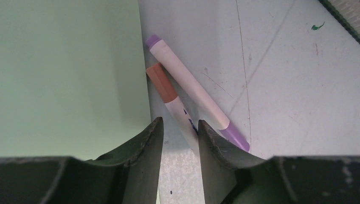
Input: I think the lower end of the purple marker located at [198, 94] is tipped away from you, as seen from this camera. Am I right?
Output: Yes.
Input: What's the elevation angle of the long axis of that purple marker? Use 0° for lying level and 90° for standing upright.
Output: 2 deg.
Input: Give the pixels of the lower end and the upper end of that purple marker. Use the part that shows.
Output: [247, 151] and [149, 37]
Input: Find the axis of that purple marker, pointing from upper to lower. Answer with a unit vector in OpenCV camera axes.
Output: x=0.65, y=0.73, z=0.22
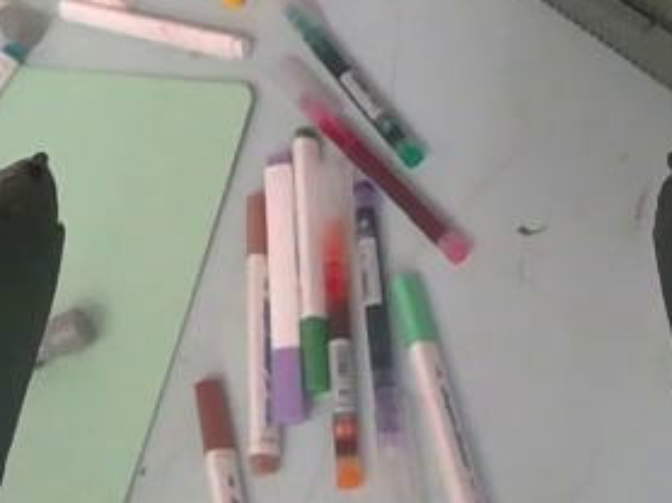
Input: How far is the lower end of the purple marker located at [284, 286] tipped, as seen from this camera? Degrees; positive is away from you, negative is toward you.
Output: -21
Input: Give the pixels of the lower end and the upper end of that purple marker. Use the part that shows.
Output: [289, 424] and [279, 153]
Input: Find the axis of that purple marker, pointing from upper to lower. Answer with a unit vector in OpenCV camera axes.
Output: x=0.06, y=0.92, z=-0.38
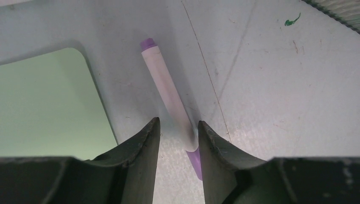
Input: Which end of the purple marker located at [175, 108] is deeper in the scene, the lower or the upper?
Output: The lower end.
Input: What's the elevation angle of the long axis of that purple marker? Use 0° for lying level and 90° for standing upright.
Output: 3 deg.
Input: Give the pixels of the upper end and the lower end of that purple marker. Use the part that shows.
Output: [145, 39] and [205, 178]
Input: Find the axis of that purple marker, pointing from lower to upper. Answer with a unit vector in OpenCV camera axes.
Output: x=-0.37, y=-0.89, z=-0.28
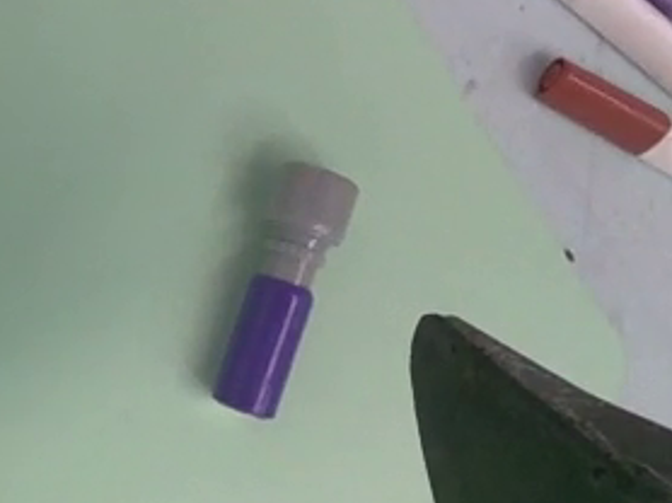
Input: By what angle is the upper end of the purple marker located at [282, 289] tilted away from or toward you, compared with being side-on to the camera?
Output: Away from me by 3 deg.
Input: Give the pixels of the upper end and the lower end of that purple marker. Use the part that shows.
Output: [324, 169] and [239, 410]
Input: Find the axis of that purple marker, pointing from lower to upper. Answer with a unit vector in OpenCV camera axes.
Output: x=0.33, y=-0.94, z=0.10
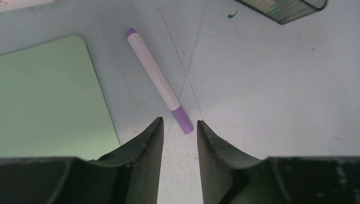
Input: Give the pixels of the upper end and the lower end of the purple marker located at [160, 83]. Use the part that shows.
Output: [128, 29] and [190, 132]
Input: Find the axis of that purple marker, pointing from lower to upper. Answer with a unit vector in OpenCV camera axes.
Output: x=-0.51, y=-0.85, z=-0.11
